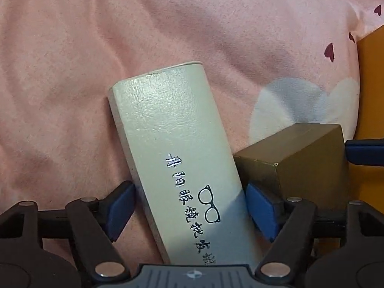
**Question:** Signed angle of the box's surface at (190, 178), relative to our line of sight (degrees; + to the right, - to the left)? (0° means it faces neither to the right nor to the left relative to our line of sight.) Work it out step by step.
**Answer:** Normal (right, down, forward): [0.27, -0.05, -0.96]
Result: 15

